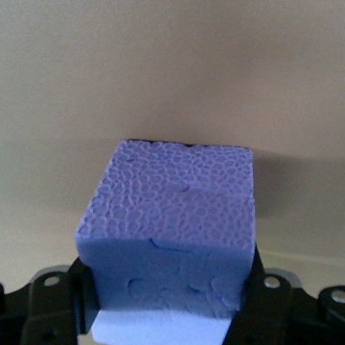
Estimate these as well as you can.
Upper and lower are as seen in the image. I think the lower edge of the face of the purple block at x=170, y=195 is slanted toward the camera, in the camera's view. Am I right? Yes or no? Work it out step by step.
Normal (right, down, forward): (-0.02, -0.77, -0.64)
Result: yes
